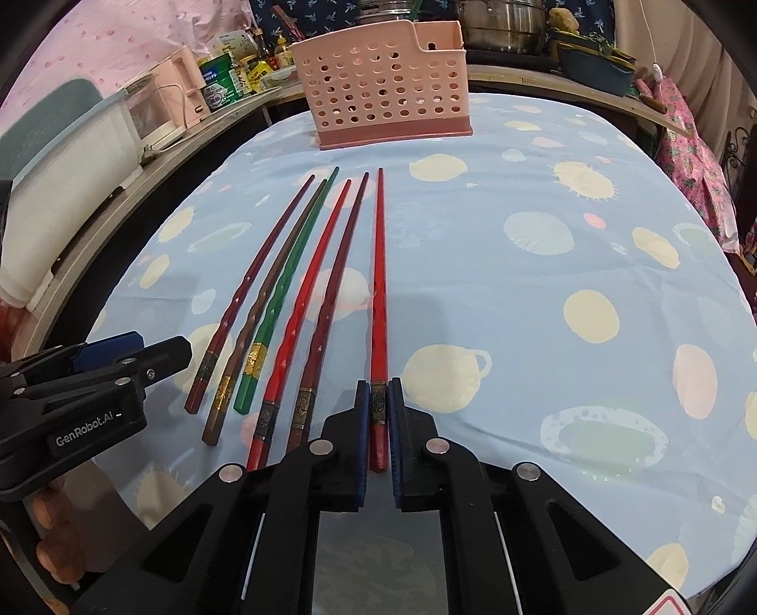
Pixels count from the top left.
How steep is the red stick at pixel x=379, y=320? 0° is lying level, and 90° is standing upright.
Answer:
2 degrees
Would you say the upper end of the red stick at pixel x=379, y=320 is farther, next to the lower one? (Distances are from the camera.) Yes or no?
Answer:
yes
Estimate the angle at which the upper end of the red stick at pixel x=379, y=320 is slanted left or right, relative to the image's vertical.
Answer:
0 degrees
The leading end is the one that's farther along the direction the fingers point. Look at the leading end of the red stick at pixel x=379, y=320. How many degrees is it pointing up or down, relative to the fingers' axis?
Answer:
up by 38 degrees
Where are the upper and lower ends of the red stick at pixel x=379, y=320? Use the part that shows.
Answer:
x=380, y=168 and x=379, y=471
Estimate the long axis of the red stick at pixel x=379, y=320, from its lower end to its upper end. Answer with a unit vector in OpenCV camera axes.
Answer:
(0.01, -0.78, 0.63)
